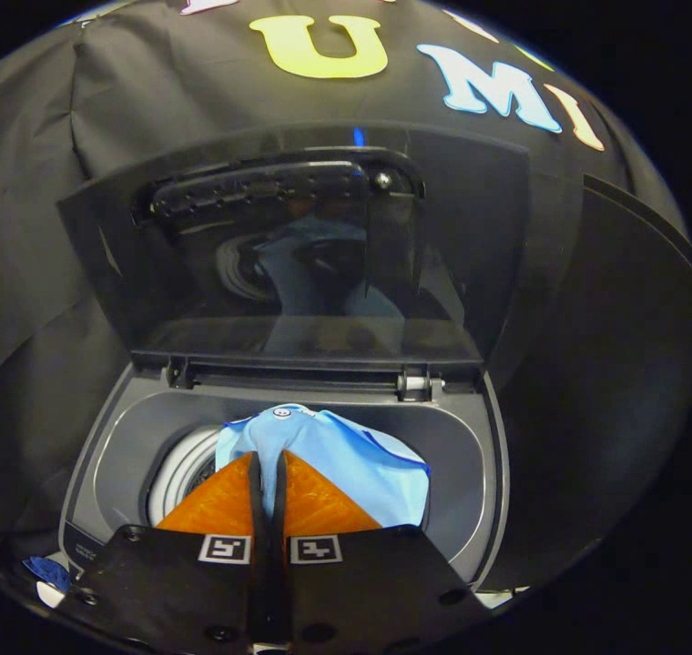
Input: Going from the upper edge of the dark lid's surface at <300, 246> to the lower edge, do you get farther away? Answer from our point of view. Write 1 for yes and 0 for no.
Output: 1
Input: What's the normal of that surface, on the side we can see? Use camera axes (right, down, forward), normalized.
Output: (-0.03, 0.62, -0.78)
